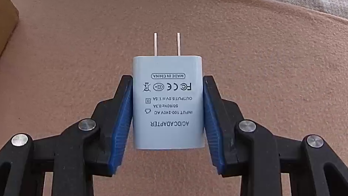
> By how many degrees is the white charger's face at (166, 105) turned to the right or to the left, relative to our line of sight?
1 degree to the right
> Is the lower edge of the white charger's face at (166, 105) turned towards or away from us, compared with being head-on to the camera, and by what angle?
1 degree towards us
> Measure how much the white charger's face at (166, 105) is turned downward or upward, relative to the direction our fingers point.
36 degrees upward
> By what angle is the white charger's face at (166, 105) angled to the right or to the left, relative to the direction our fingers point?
1 degree to the right
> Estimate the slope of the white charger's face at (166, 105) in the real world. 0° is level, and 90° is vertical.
11 degrees
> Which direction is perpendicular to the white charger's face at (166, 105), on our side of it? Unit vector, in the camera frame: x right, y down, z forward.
x=0.05, y=-0.05, z=-1.00
